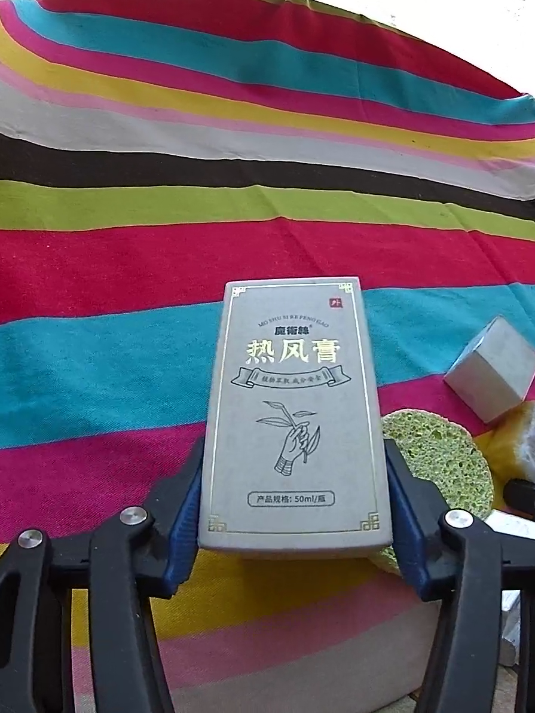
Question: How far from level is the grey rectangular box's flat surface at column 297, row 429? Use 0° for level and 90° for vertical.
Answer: 19 degrees.

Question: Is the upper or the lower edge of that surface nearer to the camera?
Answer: Lower.

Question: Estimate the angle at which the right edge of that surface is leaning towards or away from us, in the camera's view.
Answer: Towards by 4 degrees.

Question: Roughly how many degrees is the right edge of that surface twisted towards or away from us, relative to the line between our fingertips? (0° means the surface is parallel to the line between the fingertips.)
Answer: Towards by 5 degrees.

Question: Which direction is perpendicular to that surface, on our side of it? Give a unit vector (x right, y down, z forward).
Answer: (-0.12, -0.59, -0.80)

